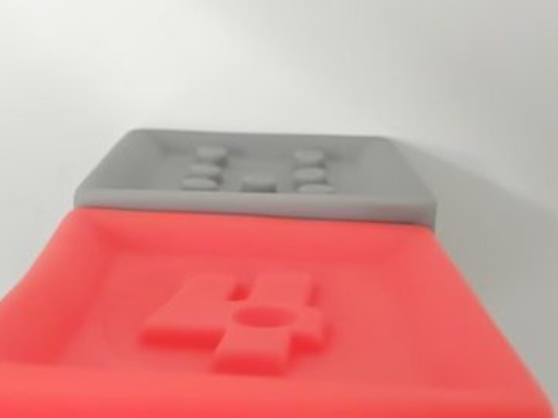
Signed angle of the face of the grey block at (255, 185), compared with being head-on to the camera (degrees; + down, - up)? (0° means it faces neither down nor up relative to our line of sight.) -76
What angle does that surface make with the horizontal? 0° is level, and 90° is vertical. 89°
